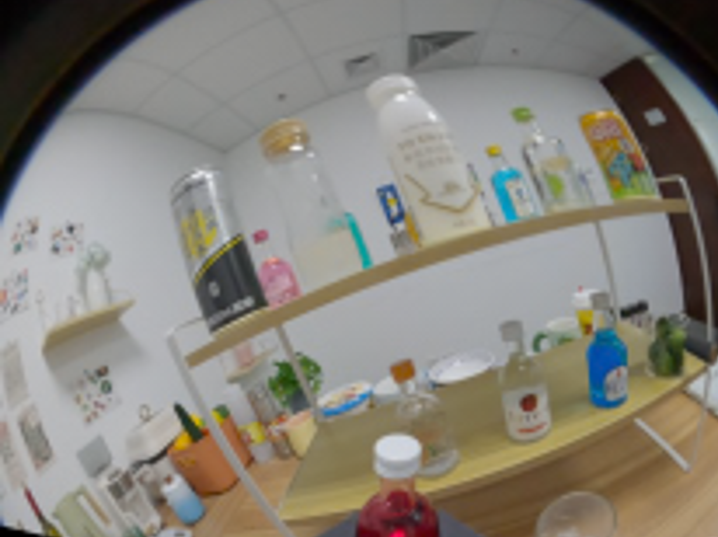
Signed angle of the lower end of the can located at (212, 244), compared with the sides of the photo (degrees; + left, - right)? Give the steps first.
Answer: Ends: lower (239, 319); upper (193, 170)
Result: -17
